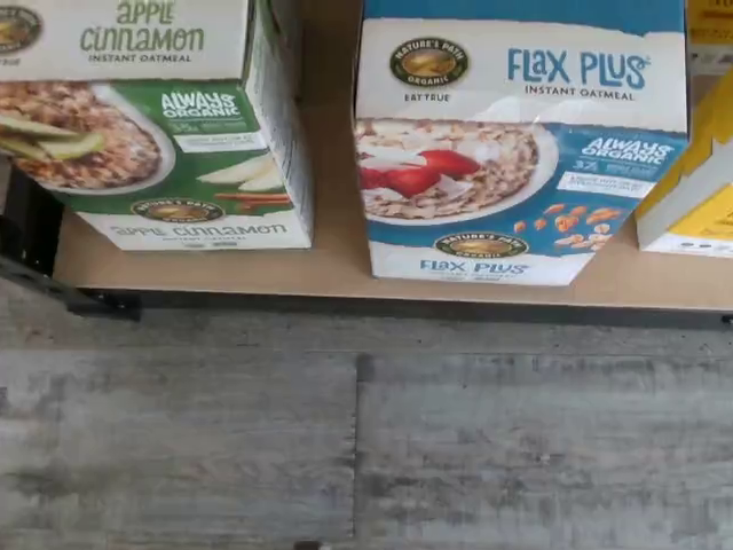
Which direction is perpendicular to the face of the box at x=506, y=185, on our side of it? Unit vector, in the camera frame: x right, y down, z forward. [-0.08, 0.94, -0.33]
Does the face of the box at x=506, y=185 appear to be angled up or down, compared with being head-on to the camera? Down.
